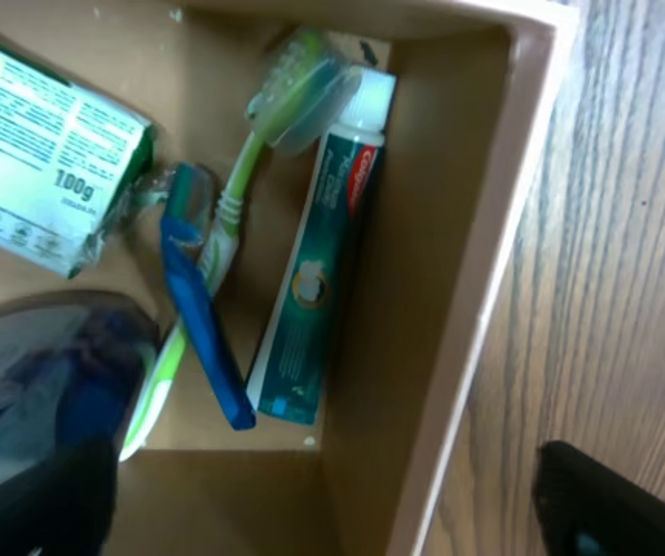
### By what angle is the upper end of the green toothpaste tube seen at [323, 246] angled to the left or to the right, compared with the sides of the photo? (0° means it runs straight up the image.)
16 deg to the right

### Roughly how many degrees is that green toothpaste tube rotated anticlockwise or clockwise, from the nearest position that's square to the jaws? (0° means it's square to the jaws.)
14 deg clockwise

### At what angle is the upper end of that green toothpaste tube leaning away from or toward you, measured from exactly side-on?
23 deg toward me

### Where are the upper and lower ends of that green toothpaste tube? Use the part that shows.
[372, 70] and [275, 416]

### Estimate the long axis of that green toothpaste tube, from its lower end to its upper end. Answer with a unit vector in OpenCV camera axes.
x=0.26, y=-0.88, z=-0.40

